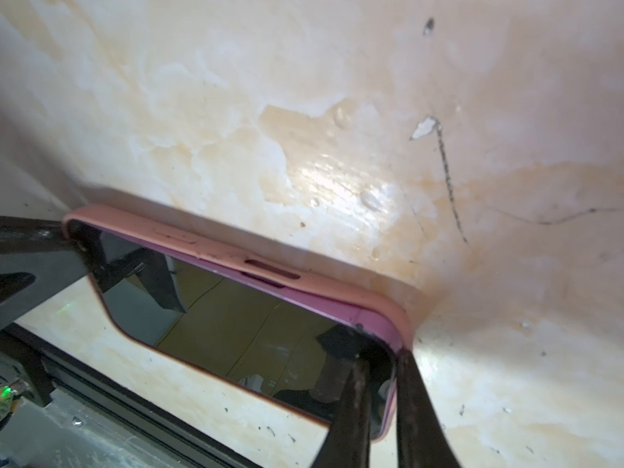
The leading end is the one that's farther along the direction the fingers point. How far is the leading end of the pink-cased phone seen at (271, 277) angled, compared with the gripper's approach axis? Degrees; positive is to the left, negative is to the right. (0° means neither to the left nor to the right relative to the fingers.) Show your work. Ends: left (72, 205); right (416, 329)
Axis, right to left (right, down, forward): [-0.88, -0.28, 0.38]
Fingers: [0.20, -0.52, 0.83]
Result: 74
